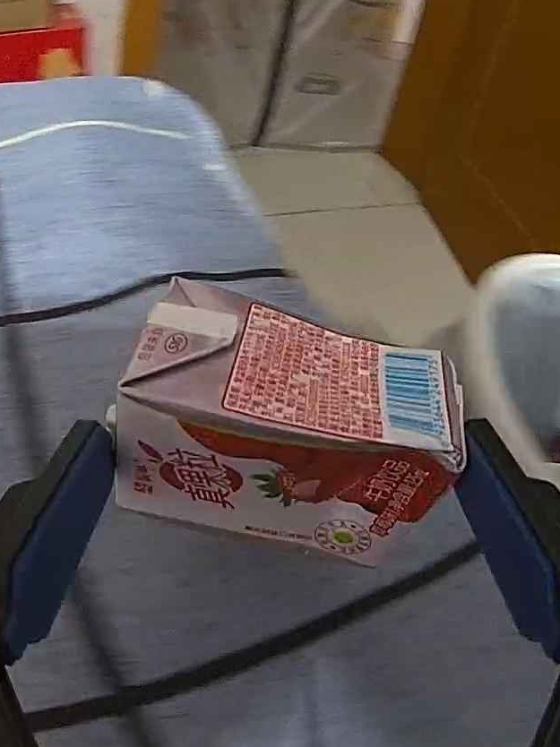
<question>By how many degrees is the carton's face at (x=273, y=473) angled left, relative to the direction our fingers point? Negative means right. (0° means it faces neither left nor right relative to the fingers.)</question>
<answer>4</answer>
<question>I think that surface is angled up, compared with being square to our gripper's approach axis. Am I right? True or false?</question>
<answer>False.</answer>
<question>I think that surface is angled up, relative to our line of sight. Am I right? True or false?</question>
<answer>False.</answer>
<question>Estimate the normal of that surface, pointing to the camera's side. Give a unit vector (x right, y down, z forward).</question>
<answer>x=-0.06, y=0.69, z=-0.73</answer>
